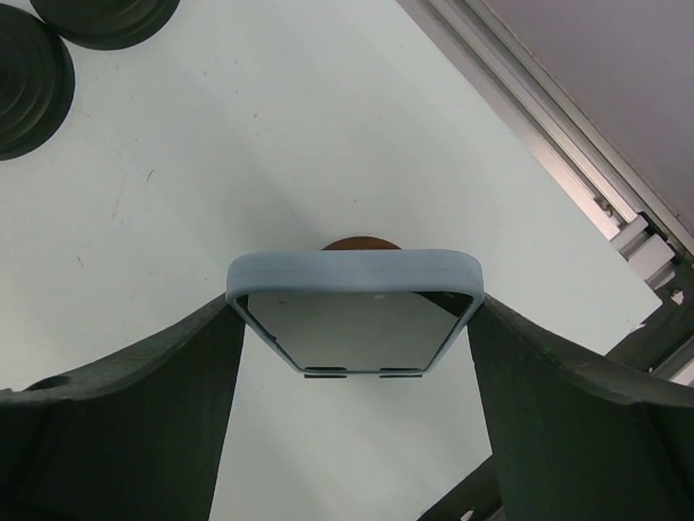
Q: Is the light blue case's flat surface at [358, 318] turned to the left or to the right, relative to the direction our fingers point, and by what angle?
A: 0 degrees.
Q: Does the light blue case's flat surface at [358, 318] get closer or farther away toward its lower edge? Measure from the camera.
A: Farther away.
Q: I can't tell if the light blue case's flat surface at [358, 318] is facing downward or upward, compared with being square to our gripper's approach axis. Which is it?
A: Downward.
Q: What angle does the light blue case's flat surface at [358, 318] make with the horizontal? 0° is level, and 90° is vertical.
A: 70 degrees.
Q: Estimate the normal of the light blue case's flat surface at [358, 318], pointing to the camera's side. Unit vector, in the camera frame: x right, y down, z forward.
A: x=0.00, y=0.92, z=-0.39
